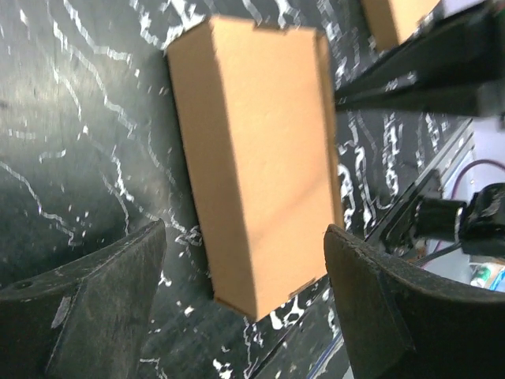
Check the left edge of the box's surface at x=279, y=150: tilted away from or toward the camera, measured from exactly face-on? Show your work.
Normal (right, down, forward): [0.66, 0.05, -0.75]
Result: toward
